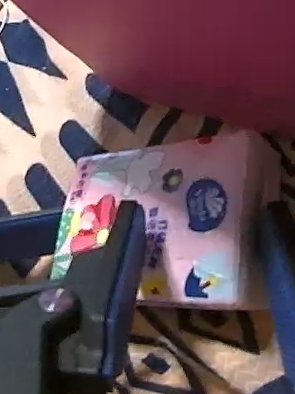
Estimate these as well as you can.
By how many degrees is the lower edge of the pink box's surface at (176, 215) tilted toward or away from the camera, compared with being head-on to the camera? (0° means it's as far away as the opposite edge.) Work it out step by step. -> Normal (right, down, forward): [-0.63, -0.25, -0.73]
Result: Toward by 16 degrees
